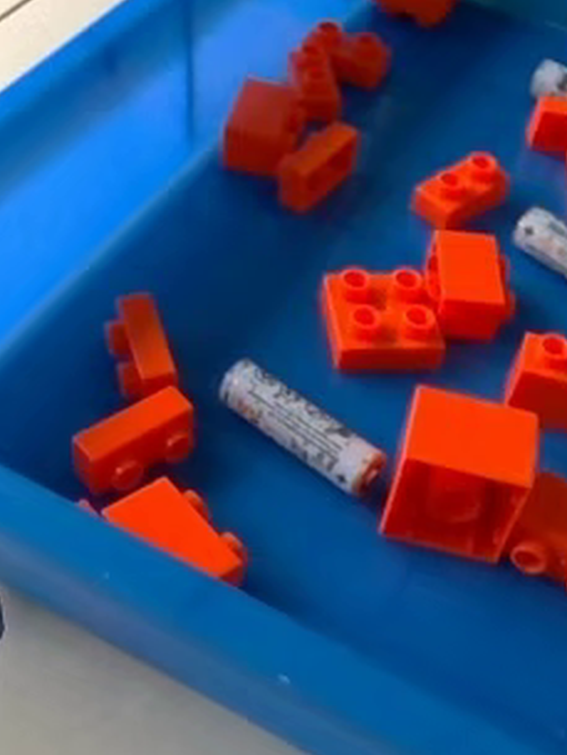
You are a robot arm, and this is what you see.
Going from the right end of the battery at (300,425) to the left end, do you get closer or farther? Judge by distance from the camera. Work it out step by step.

Ends: left (226,372); right (374,478)
Axis, right to left (right, down, forward): (-0.77, -0.53, 0.35)
Result: farther

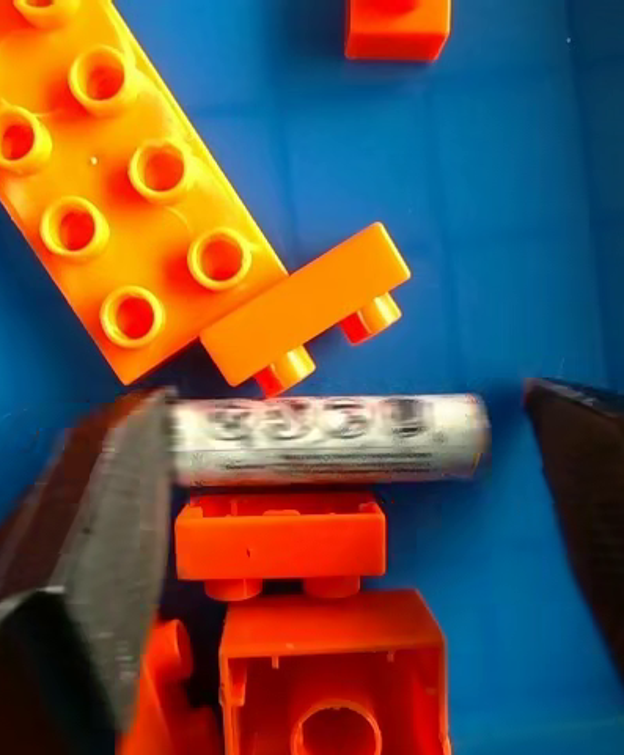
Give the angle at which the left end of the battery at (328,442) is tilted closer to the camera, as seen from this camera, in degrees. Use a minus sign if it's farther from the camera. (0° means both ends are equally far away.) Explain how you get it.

Ends: left (172,444); right (490,439)
Axis, right to left (right, down, forward): (-1.00, 0.02, -0.03)
Result: 4

